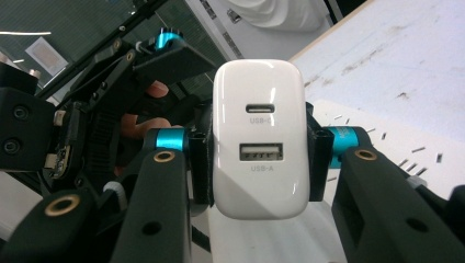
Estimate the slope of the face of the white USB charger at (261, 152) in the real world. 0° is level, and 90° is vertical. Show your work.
Normal (right, down, forward): (-0.04, -0.15, -0.99)
Up: (-0.58, -0.72, -0.38)
Result: 60°

